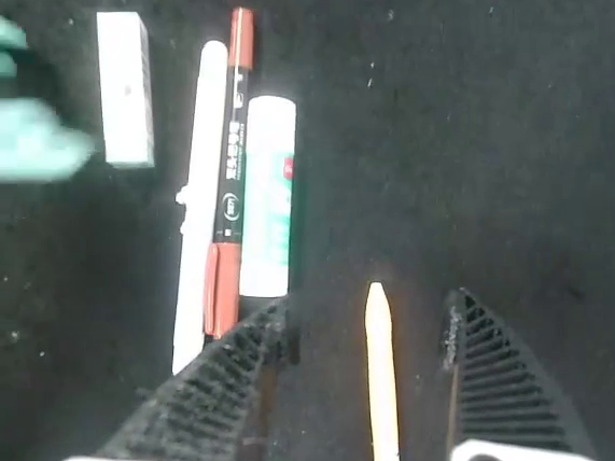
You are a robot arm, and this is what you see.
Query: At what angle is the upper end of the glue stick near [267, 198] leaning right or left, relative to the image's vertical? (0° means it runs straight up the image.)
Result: 3 degrees right
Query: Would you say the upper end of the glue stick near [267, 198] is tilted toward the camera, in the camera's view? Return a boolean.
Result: False
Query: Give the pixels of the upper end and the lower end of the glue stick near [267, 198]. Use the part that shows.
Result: [272, 96] and [262, 297]
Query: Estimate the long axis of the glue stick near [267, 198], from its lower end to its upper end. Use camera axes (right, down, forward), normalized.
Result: (0.05, -0.99, 0.09)
